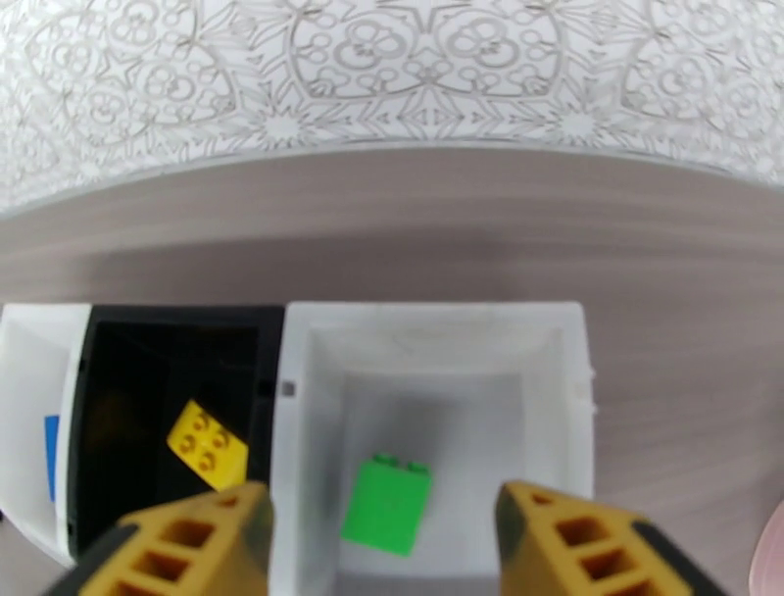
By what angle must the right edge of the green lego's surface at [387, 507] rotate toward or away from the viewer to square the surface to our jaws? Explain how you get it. Normal (right, down, forward): [-0.10, -0.49, -0.87]
Line between the fingertips: [1.00, -0.01, 0.01]
Result: turn it away from the viewer by 6 deg
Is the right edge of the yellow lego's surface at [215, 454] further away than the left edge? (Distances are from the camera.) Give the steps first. Normal (right, down, forward): [-0.09, -0.40, -0.91]
Result: no
